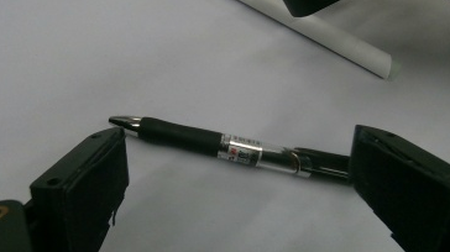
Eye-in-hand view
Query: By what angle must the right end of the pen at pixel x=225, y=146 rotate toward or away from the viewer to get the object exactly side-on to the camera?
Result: Turn it 4° toward the viewer.
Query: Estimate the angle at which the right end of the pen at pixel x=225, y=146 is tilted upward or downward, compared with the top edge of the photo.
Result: 12° downward.
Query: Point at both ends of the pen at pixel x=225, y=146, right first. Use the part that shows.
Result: x=348, y=173 and x=108, y=121
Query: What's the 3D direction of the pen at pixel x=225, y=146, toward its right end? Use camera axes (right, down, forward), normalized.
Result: (0.98, 0.21, 0.04)
